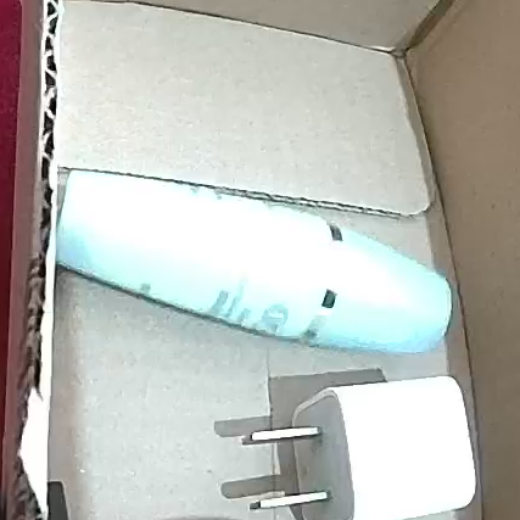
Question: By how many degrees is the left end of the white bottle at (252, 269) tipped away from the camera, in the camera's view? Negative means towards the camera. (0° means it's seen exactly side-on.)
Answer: -19

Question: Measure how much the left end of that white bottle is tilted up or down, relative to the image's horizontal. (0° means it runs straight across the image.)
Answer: 17 degrees up.

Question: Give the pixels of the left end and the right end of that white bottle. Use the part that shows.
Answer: (55, 212) and (445, 330)

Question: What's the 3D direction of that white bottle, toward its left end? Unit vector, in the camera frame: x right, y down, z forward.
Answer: [-0.91, -0.27, -0.30]

